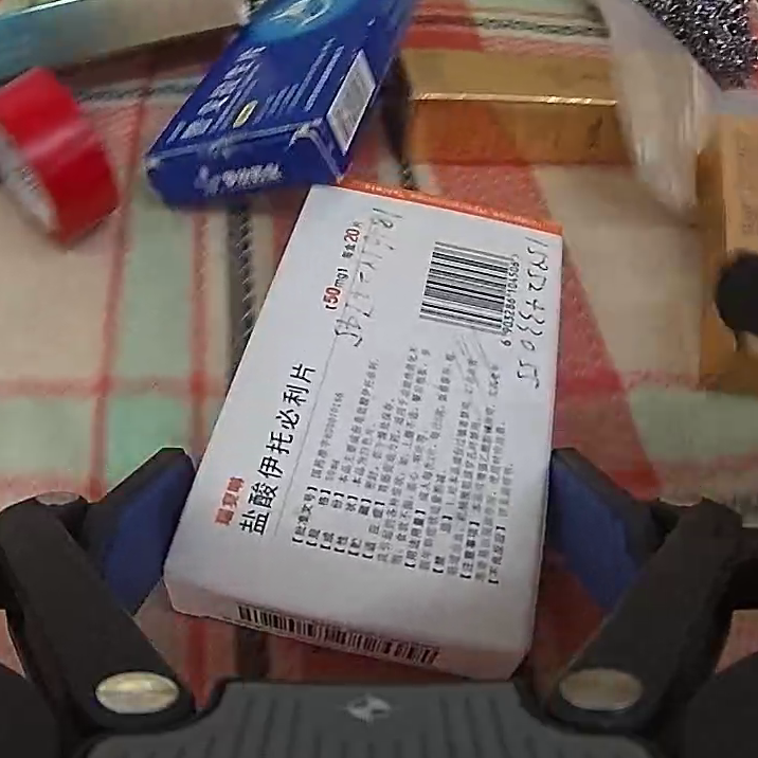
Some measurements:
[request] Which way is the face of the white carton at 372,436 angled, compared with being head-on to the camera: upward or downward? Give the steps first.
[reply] Normal (right, down, forward): x=0.07, y=-0.57, z=-0.82
Result: upward
